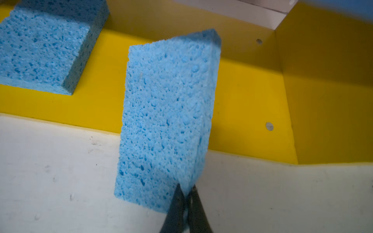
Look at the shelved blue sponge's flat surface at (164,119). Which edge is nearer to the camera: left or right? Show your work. Normal (right, down, forward): [-0.46, -0.01, -0.89]
Result: the right edge
